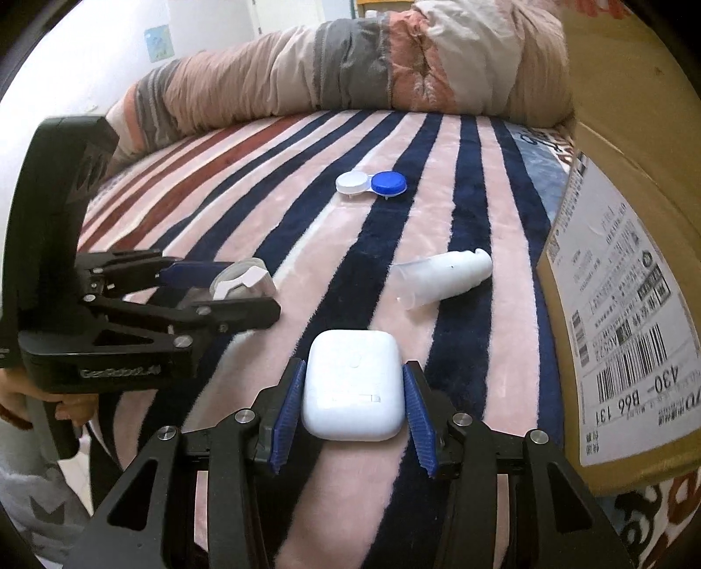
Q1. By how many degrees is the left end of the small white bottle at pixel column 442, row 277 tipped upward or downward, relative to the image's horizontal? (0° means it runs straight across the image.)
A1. 17 deg down

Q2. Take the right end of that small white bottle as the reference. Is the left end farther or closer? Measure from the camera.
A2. closer

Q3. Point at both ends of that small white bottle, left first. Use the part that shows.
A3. column 392, row 292 and column 492, row 262

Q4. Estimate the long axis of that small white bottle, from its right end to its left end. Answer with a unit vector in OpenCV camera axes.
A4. [-0.95, 0.27, -0.15]

